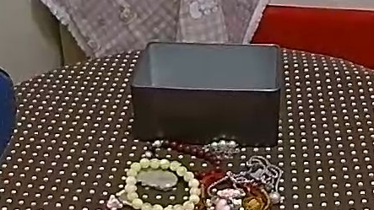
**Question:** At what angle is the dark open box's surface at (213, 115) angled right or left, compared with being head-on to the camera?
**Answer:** left by 5 degrees

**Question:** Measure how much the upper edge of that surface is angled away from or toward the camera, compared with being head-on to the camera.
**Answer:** toward the camera by 35 degrees

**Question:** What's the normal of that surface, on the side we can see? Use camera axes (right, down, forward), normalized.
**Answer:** x=-0.12, y=0.56, z=-0.82

